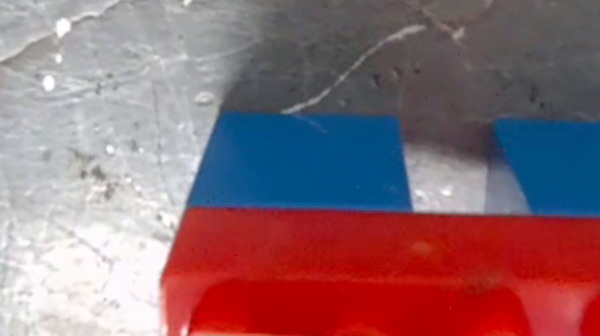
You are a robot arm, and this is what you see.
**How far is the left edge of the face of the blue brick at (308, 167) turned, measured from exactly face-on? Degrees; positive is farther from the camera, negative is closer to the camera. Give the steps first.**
Normal (right, down, forward): (0.02, -0.89, -0.45)
Result: -2

